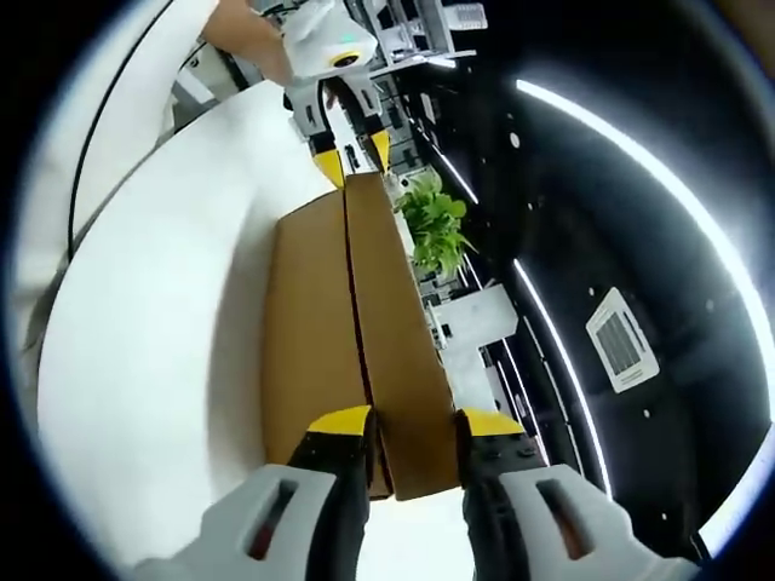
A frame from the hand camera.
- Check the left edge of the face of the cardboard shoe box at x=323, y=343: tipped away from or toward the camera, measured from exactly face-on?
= Away from the camera
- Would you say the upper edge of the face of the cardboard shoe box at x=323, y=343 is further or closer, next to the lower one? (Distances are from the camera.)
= Further
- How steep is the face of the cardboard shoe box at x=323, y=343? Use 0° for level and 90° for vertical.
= 87°
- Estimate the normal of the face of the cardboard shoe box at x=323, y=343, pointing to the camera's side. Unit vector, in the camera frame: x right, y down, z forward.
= (-0.40, -0.50, -0.77)
